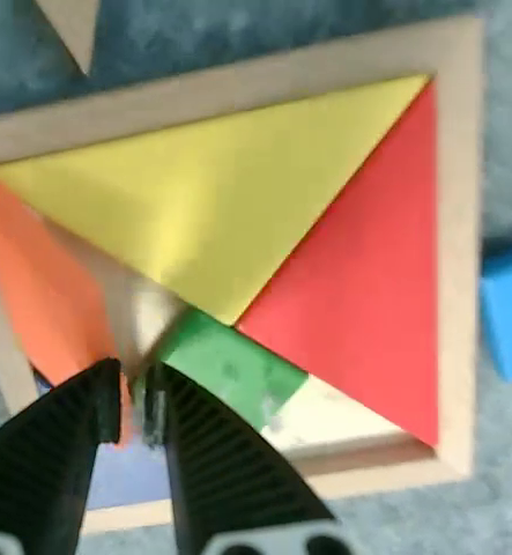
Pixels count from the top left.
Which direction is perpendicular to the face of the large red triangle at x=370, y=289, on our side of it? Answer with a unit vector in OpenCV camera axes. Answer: [0.18, 0.38, -0.91]
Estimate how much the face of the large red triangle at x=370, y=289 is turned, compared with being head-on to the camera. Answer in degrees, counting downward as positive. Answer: 25
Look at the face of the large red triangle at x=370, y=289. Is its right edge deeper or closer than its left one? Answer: Deeper
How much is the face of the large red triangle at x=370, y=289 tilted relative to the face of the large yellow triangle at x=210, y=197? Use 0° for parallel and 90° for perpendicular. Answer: 1 deg
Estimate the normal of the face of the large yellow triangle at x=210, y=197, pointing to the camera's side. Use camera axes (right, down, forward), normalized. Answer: [0.16, 0.37, -0.92]
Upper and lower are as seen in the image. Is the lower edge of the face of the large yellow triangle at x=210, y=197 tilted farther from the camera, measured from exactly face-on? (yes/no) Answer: Yes
